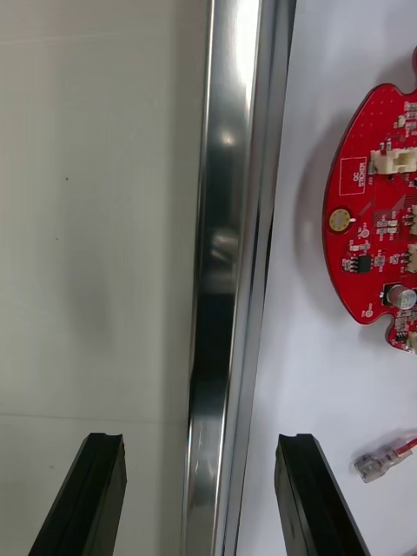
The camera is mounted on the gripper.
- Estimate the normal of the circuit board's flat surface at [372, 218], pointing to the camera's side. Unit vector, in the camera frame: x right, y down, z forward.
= x=0.14, y=0.31, z=-0.94
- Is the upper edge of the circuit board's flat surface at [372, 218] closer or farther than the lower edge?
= closer
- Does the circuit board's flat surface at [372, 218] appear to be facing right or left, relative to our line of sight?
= right
